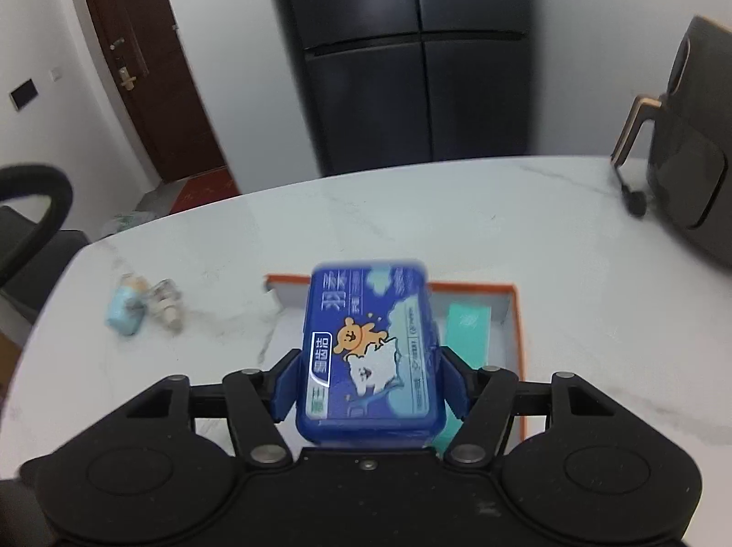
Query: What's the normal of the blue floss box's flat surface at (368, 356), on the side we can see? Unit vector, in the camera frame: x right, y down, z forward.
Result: (-0.05, -0.57, -0.82)
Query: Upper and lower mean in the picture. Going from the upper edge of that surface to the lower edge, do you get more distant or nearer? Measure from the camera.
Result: nearer
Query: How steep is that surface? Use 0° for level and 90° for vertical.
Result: 9 degrees
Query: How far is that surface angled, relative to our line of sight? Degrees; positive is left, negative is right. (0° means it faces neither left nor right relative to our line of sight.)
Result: 3
